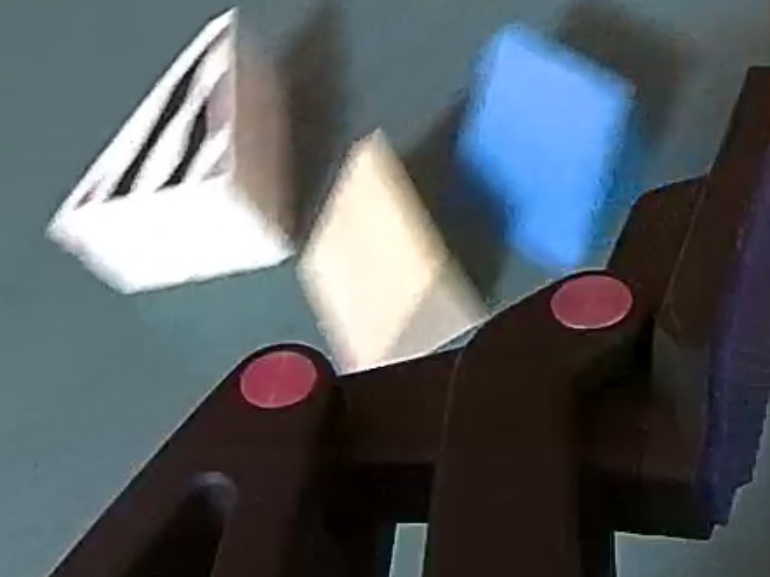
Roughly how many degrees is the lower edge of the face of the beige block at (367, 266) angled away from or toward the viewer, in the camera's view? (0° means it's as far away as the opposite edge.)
9 degrees toward the viewer
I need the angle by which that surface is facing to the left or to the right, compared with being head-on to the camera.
40 degrees to the left
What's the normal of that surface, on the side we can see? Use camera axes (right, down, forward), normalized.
(-0.62, -0.11, -0.78)
